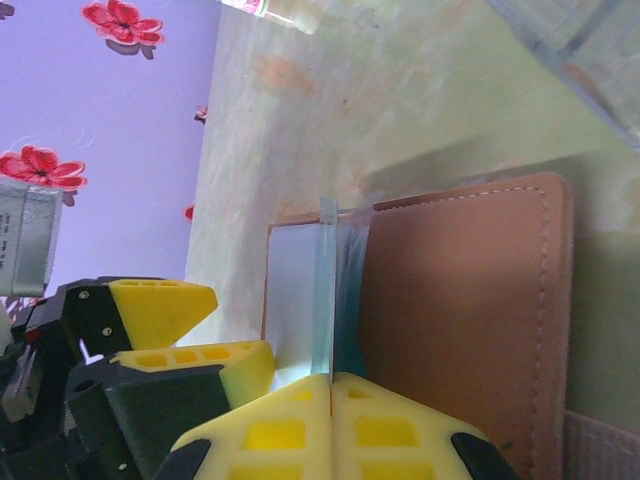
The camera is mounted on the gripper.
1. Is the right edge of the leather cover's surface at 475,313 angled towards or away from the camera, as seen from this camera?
towards
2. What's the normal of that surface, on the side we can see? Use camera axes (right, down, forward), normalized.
(-0.88, -0.12, -0.47)
